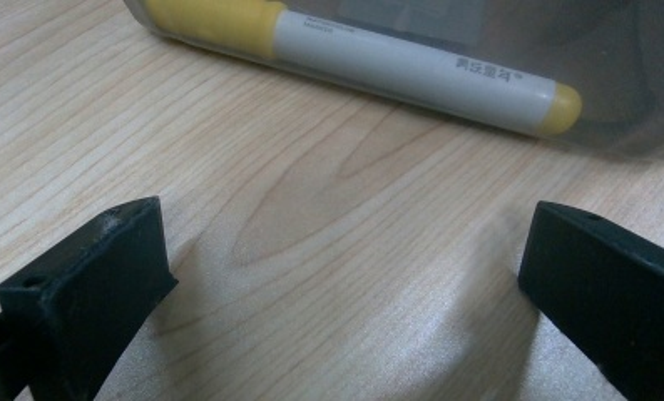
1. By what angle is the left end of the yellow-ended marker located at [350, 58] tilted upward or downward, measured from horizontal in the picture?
Up by 14°
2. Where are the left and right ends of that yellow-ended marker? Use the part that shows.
[126, 4] and [578, 115]
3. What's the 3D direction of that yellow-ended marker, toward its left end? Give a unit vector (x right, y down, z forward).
x=-0.96, y=-0.27, z=0.04
